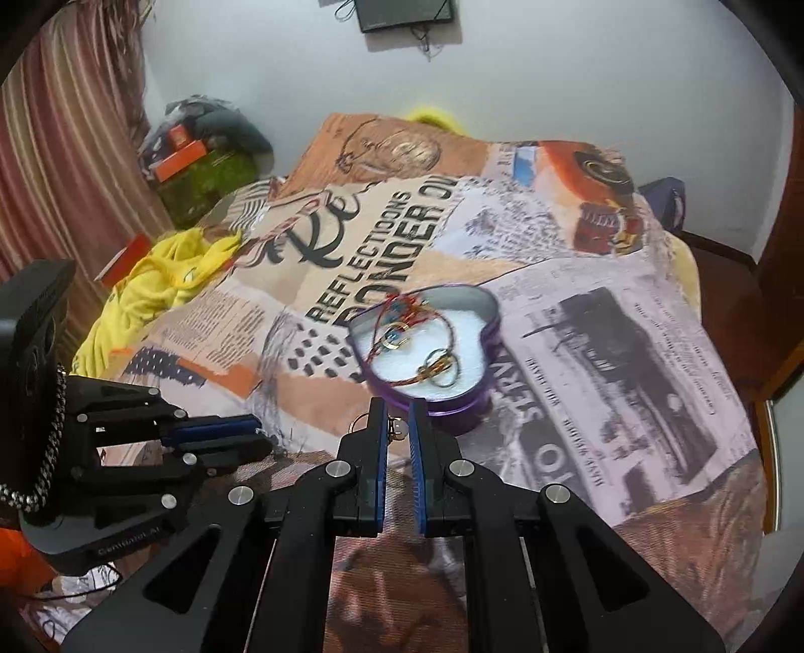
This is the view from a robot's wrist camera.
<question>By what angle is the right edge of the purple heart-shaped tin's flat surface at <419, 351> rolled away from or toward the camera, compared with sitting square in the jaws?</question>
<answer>toward the camera by 9°</answer>
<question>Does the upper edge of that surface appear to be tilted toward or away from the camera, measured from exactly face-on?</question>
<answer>away from the camera</answer>
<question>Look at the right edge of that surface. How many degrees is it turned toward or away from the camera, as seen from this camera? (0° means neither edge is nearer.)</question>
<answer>toward the camera by 7°</answer>
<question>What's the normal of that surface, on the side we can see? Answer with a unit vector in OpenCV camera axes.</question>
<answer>(-0.13, -0.74, -0.66)</answer>
